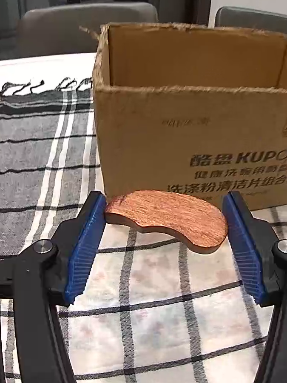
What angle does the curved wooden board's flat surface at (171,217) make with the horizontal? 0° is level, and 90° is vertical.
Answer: 10°.
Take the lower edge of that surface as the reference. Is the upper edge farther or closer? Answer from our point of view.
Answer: Farther.
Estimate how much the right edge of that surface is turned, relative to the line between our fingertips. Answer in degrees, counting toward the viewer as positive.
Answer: 1
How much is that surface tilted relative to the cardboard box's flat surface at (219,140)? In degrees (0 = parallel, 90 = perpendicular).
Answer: 82°.
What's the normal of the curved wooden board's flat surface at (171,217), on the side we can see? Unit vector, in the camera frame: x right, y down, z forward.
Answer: [-0.06, -0.49, -0.87]
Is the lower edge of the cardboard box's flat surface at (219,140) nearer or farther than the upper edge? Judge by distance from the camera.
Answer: Farther.
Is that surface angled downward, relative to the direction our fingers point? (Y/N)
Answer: Y
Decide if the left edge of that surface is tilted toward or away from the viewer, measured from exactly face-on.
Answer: Toward the viewer.
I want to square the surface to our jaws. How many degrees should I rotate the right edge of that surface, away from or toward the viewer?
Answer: Turn it toward the viewer by 7°.
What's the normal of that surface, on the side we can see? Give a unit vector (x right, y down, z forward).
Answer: [0.07, 0.79, -0.61]
